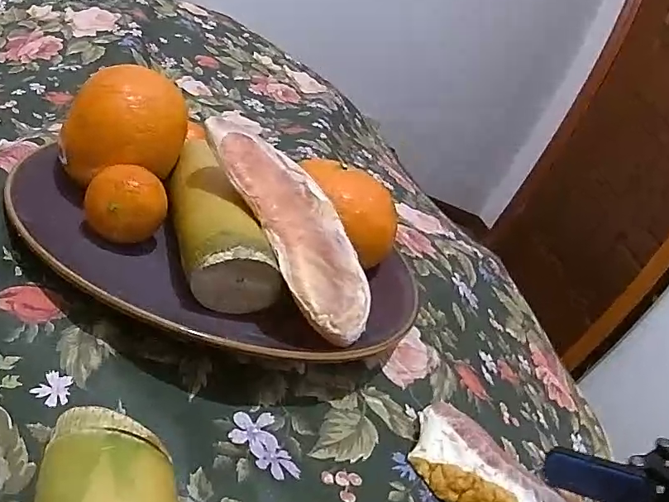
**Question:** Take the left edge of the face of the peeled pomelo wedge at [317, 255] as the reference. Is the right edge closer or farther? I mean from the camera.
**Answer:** farther

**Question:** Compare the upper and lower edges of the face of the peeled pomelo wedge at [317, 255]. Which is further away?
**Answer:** upper

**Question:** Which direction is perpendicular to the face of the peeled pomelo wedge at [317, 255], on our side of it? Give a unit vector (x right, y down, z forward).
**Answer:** [0.67, -0.56, -0.48]

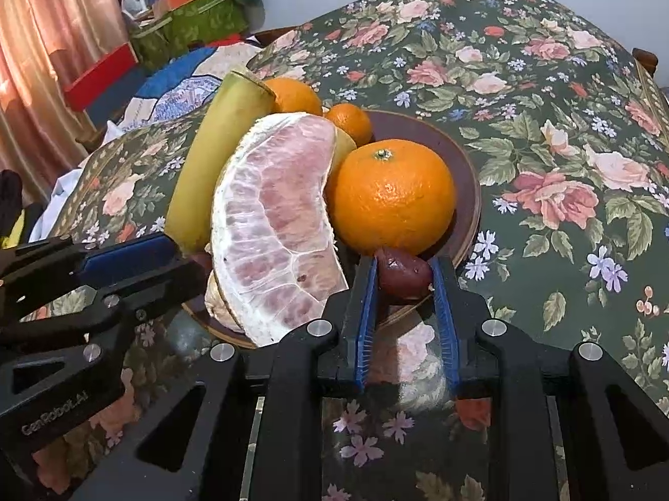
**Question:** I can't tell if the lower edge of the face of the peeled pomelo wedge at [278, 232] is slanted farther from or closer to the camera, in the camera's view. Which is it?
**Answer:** closer

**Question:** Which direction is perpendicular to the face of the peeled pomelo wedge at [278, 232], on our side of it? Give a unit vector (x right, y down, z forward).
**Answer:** [0.12, -0.30, -0.95]

